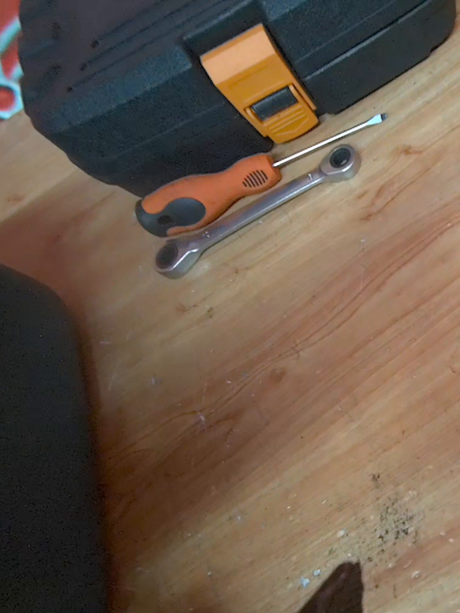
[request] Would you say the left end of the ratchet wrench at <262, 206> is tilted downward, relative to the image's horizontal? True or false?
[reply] True.
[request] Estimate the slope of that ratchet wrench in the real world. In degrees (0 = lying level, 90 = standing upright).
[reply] 0°.
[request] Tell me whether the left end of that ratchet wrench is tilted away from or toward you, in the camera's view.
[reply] Away.
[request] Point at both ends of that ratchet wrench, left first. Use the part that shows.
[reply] <154, 267> and <358, 154>
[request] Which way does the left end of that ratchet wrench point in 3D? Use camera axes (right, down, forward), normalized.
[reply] [-0.74, 0.46, 0.48]
